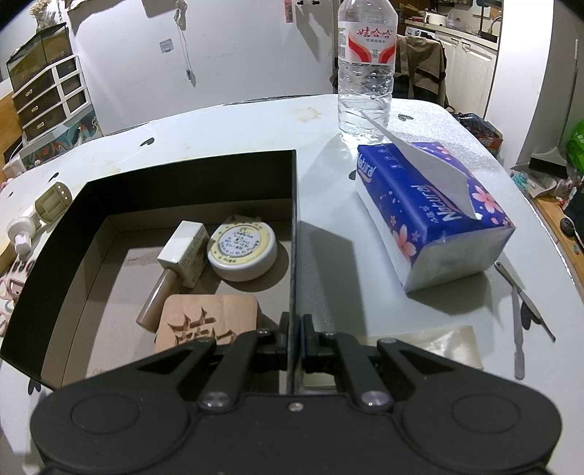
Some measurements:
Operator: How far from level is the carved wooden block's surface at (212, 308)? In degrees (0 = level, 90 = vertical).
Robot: 1°.
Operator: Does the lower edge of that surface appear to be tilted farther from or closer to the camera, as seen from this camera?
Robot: Closer to the camera.
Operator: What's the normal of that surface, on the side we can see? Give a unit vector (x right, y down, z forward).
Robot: (-0.07, -0.66, -0.75)
